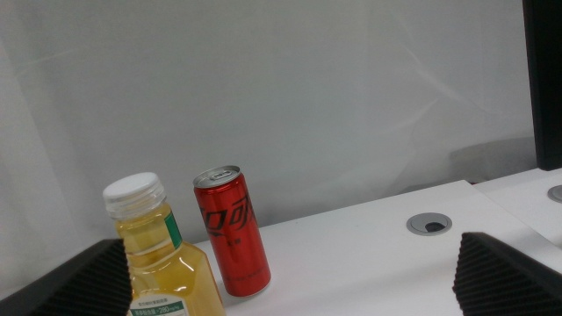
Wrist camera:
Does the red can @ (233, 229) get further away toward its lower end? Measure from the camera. yes
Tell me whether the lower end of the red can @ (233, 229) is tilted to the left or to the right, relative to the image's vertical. right
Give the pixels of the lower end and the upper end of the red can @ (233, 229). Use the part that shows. (252, 294) and (215, 168)
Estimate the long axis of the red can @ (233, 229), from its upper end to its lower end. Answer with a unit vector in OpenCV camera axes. [0.21, 0.91, 0.35]
